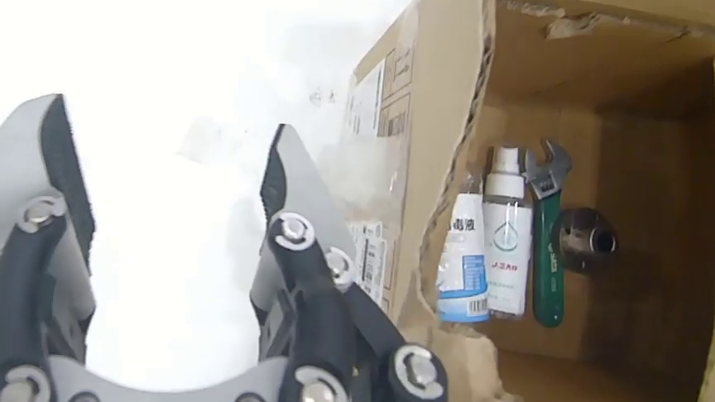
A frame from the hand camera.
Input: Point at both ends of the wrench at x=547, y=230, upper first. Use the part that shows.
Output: x=544, y=139 and x=545, y=326
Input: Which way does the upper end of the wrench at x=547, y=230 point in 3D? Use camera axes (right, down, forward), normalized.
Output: (0.06, -1.00, 0.03)
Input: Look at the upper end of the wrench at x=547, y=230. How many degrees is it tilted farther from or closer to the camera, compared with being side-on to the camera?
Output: 0 deg
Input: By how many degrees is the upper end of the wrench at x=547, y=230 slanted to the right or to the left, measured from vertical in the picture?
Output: 0 deg
